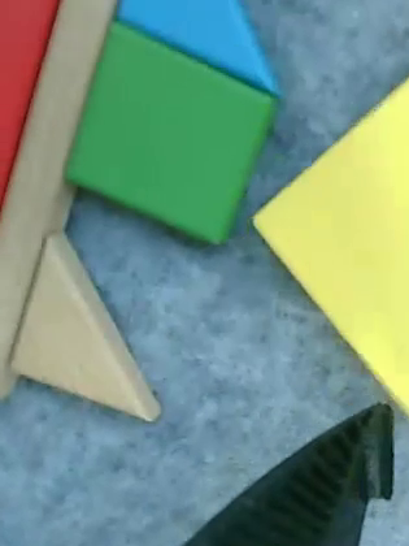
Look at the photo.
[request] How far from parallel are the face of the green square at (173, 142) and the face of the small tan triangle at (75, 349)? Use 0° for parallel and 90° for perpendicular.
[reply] 2°
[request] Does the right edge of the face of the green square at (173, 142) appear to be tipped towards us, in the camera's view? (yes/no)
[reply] yes
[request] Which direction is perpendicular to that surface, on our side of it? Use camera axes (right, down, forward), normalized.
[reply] (-0.31, 0.18, -0.93)
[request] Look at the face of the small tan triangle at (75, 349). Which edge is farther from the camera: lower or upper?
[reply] the lower edge
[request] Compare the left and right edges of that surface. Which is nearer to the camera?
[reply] the right edge
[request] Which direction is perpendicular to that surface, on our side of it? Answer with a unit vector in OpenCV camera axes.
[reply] (-0.28, 0.17, -0.95)
